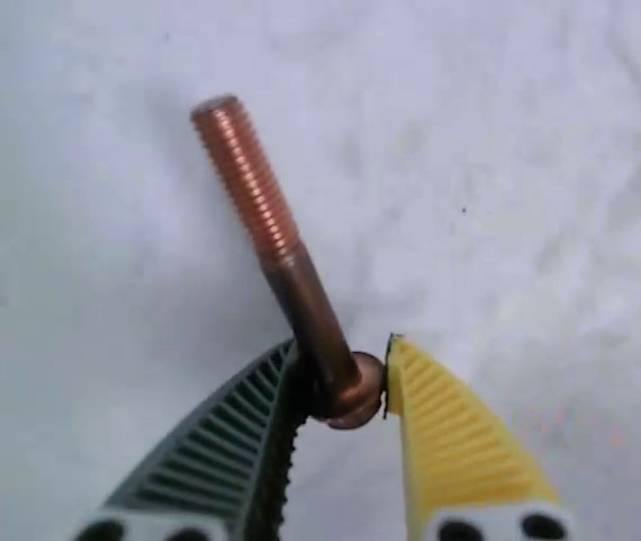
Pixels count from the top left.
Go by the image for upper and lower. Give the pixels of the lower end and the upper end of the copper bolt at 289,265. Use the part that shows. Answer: 366,422 and 207,100
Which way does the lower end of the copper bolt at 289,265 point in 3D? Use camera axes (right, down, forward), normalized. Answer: x=0.40, y=0.85, z=0.35
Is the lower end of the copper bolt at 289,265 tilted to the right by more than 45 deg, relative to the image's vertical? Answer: No.
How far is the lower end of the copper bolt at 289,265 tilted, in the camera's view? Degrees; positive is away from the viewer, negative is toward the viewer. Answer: 21
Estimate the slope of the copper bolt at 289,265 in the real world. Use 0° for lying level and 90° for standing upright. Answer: 2 deg.
